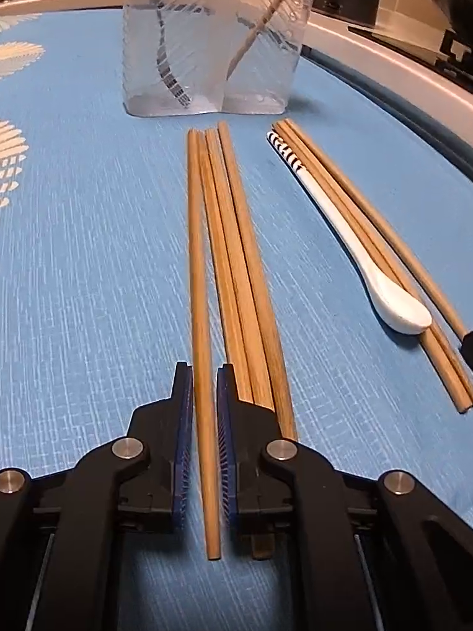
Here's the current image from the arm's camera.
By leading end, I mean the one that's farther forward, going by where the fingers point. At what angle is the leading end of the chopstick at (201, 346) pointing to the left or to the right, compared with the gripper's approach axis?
left by 3 degrees

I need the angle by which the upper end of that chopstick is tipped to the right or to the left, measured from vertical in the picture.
left by 3 degrees

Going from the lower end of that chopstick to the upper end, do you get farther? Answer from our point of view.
yes

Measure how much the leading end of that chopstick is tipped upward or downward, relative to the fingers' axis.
up by 31 degrees

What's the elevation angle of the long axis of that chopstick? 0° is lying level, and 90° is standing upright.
1 degree

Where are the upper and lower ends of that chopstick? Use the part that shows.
(191, 130) and (213, 559)

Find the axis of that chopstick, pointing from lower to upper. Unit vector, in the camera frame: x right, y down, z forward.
[-0.10, -0.78, 0.61]

